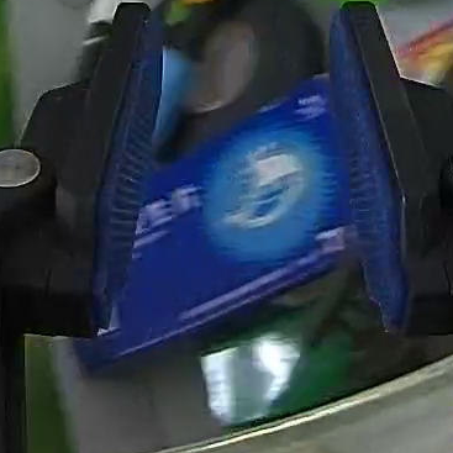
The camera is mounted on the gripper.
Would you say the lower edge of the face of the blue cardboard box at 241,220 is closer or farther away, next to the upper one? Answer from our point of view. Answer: closer
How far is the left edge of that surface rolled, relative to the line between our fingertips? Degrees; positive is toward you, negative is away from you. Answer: -31
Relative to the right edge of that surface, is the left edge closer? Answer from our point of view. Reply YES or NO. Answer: NO
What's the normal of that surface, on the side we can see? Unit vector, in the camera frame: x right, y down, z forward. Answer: x=-0.53, y=-0.18, z=-0.83
